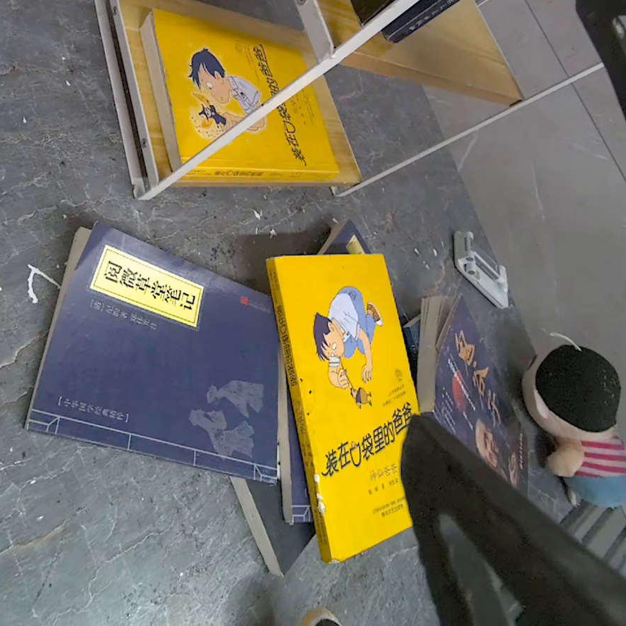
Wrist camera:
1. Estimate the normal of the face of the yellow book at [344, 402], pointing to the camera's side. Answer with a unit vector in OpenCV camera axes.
(0.72, -0.16, -0.68)
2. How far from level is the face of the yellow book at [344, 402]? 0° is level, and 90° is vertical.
5 degrees
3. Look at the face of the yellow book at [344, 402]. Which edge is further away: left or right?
the right edge
